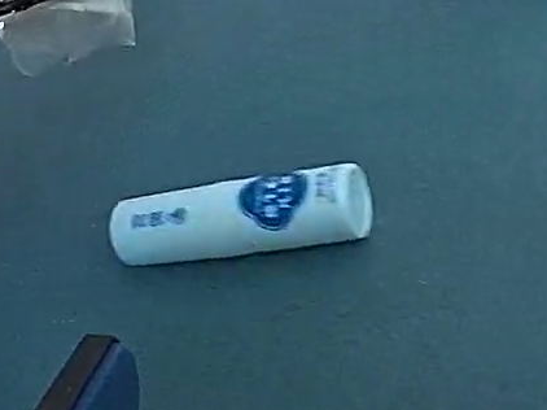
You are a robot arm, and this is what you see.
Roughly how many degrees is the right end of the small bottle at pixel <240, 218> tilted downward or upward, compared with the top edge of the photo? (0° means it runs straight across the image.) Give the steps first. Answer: Ends: right <371, 197>; left <109, 239>
Result: Up by 9°.
